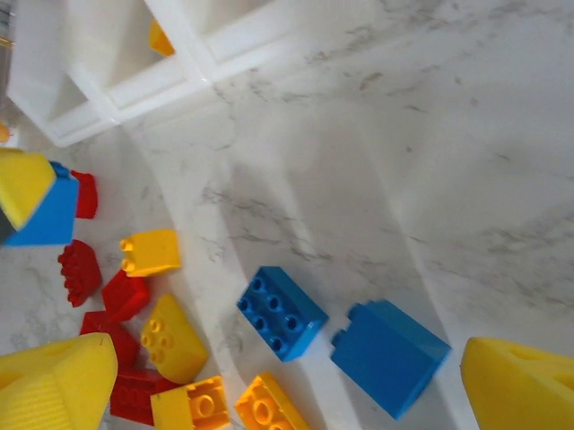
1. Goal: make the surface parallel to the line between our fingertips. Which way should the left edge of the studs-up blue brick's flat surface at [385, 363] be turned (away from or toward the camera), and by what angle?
Turn it 33 deg toward the camera
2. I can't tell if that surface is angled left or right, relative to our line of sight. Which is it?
Left
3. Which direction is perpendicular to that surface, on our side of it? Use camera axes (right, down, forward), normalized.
(-0.56, -0.14, -0.82)
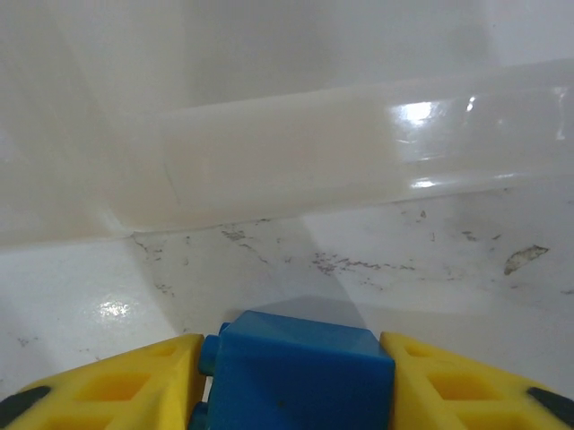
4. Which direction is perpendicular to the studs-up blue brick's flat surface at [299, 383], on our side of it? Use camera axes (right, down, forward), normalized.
(-0.05, -0.12, -0.99)
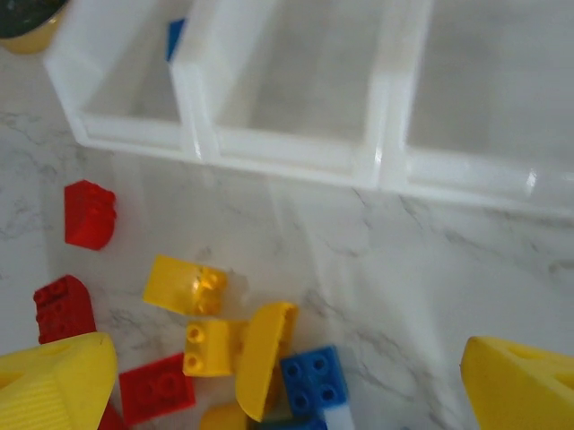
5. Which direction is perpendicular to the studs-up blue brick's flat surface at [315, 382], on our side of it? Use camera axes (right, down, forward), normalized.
(-0.20, -0.35, -0.92)
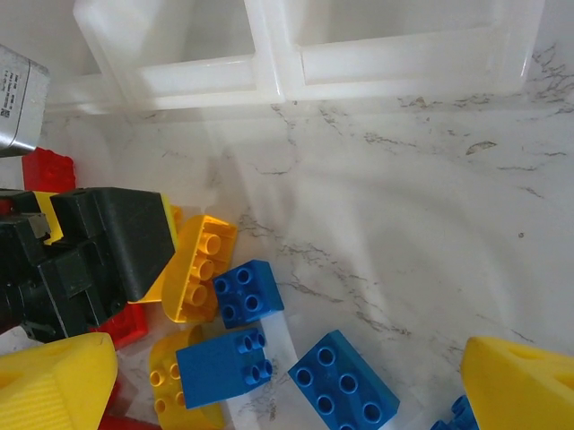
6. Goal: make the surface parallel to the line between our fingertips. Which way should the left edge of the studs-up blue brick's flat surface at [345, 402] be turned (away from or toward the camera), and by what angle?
Turn it 22 deg toward the camera
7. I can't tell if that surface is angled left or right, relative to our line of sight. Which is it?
Left
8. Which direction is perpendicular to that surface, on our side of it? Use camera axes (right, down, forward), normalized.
(-0.38, -0.21, -0.90)
